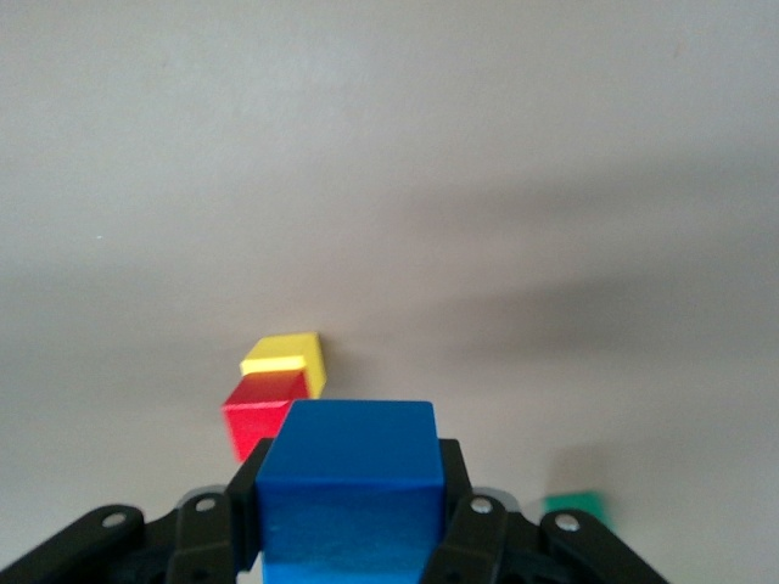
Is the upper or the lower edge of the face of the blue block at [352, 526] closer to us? upper
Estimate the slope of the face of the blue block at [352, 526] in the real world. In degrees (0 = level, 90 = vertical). 9°
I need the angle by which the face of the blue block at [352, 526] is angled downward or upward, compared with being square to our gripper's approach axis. down by 5°
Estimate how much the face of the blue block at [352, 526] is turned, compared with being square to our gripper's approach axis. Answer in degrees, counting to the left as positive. 1
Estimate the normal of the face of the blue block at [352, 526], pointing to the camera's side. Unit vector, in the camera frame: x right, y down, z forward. x=-0.02, y=0.19, z=-0.98
